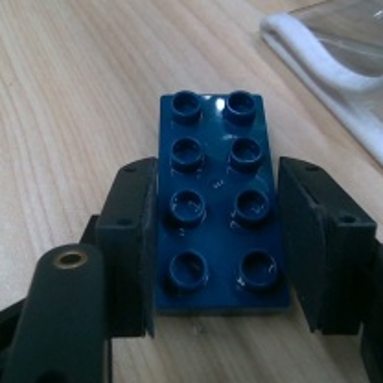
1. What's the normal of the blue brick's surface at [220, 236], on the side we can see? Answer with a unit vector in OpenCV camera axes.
(0.03, -0.45, -0.89)
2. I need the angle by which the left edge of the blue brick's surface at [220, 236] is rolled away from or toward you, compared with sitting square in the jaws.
toward by 1°
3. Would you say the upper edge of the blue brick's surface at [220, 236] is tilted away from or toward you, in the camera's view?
away
